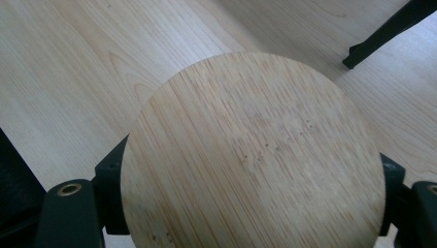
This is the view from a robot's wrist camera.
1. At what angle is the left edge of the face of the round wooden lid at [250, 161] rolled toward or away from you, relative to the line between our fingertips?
1 degree away from me
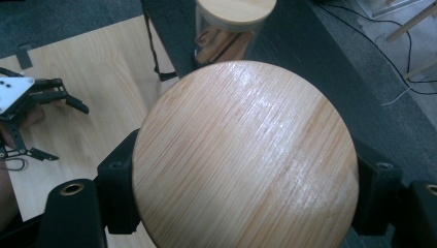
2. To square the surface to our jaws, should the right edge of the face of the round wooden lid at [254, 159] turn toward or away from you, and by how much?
turn it 3 degrees toward me
